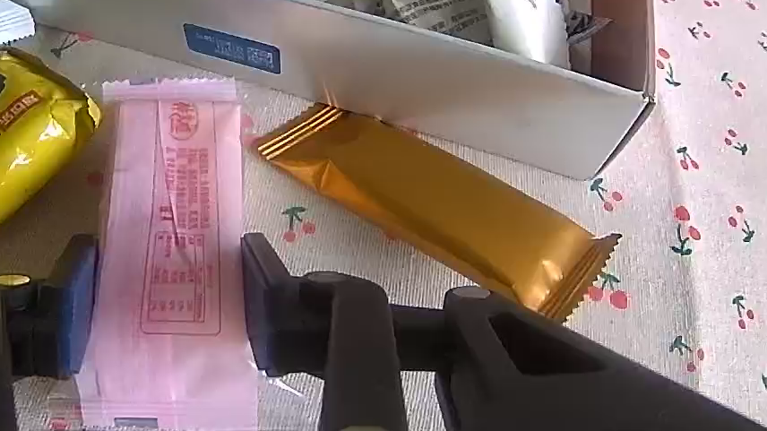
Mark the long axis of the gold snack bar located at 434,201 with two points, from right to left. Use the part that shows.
596,287 and 270,116
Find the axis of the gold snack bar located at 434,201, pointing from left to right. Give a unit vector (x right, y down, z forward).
(0.81, 0.45, -0.38)
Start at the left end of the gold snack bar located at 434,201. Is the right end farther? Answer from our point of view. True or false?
False
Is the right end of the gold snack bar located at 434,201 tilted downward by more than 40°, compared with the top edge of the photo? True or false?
False
